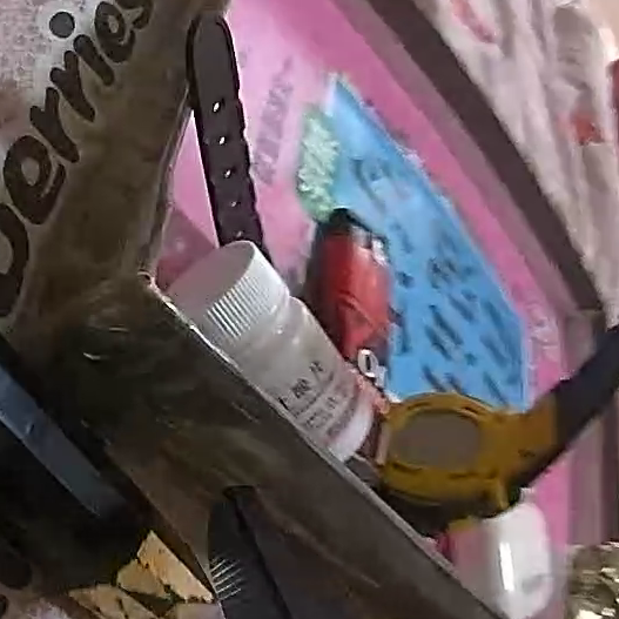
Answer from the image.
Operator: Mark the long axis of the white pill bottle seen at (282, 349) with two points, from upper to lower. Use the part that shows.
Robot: (197, 259) and (365, 441)
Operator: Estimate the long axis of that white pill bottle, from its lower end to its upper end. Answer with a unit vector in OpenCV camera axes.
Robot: (-0.61, -0.67, -0.43)
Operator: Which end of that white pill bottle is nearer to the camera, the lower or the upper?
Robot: upper
